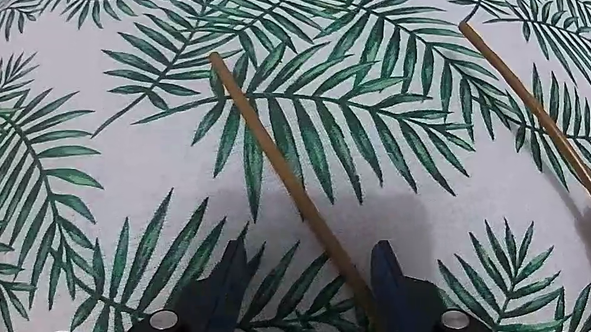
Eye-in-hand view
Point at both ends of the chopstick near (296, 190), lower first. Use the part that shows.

(383, 325) and (211, 53)

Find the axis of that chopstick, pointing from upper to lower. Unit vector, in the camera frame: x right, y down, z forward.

[0.50, 0.77, -0.40]

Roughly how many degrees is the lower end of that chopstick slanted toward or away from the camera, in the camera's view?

25 degrees toward

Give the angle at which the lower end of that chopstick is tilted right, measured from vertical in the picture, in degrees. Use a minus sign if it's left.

32

